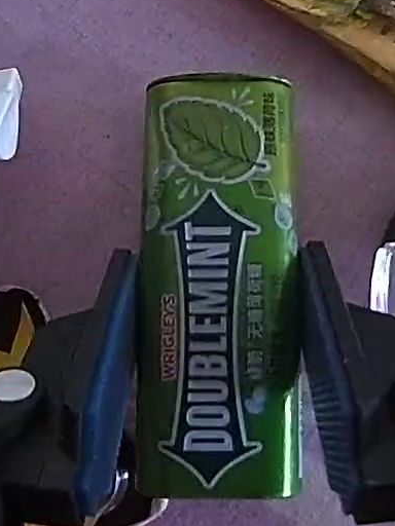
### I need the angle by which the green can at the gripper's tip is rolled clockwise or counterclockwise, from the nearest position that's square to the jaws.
1 degree clockwise.

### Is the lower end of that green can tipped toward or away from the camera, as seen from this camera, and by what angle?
5 degrees toward.

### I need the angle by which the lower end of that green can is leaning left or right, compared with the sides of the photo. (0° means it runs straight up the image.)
1 degree left.

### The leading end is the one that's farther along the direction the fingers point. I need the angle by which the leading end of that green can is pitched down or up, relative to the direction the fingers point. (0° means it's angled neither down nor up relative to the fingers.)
55 degrees up.

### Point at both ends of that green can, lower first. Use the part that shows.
216,498 and 220,74

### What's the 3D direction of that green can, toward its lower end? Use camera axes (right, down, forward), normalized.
[-0.02, 0.99, -0.11]

